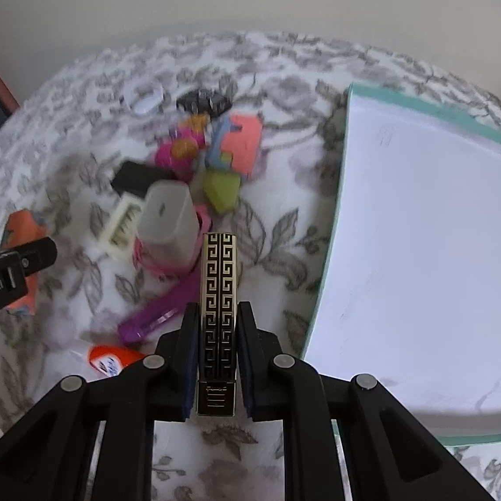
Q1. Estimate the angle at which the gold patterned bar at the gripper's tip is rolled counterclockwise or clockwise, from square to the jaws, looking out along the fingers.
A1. 1 deg clockwise.

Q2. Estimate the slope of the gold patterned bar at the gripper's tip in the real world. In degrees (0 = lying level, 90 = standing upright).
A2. 7 deg.

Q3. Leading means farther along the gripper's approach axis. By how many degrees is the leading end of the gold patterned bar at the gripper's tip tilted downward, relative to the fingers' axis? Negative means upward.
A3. -56

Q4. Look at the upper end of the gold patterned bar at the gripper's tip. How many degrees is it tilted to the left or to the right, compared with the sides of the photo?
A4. 1 deg to the right.

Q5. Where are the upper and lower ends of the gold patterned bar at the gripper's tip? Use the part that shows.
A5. column 220, row 232 and column 216, row 415

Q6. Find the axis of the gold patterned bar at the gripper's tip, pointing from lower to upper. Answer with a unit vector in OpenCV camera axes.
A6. (-0.02, -0.96, 0.29)

